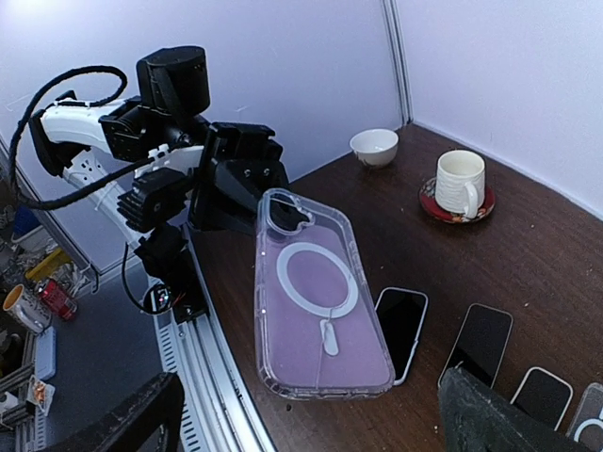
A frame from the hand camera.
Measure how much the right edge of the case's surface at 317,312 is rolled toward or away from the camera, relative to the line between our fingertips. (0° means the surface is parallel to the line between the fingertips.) 26° away from the camera
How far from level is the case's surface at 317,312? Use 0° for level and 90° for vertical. 39°
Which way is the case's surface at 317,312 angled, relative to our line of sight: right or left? right
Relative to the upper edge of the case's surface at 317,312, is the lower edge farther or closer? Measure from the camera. closer
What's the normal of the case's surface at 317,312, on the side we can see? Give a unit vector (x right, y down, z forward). [0.41, -0.71, -0.56]
